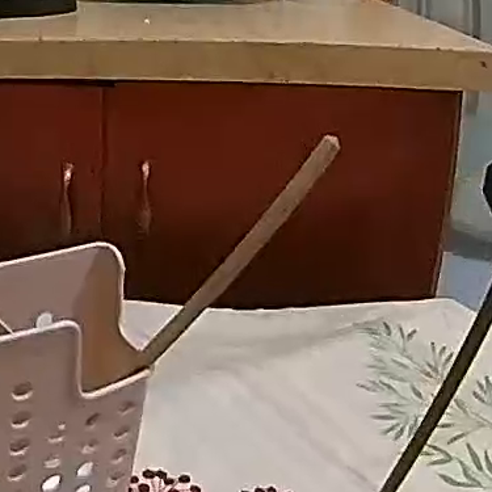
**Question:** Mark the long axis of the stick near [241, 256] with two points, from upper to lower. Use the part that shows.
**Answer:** [337, 138] and [137, 367]

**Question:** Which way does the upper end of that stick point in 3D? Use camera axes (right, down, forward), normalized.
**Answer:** (0.66, -0.71, -0.26)

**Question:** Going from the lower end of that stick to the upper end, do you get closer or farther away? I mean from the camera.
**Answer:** Closer

